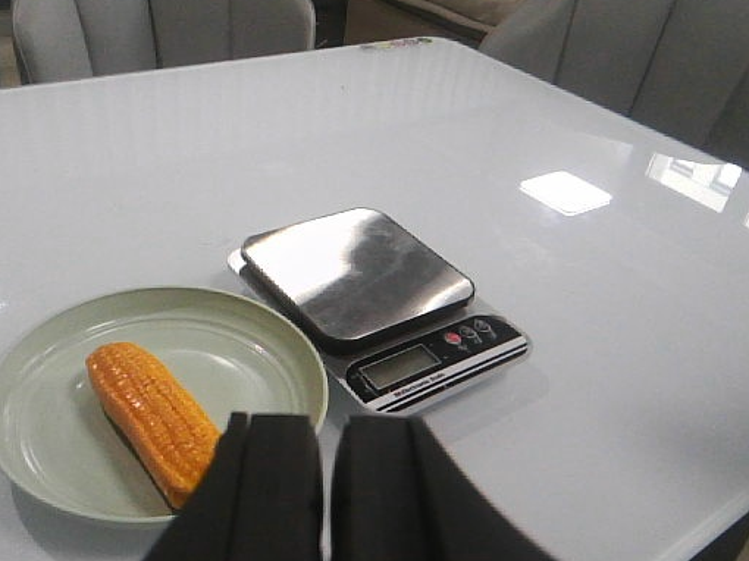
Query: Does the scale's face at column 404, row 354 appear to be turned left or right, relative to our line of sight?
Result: right
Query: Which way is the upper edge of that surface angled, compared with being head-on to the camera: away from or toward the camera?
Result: away from the camera
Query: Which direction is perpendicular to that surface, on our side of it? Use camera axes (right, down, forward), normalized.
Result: x=0.20, y=-0.75, z=-0.63
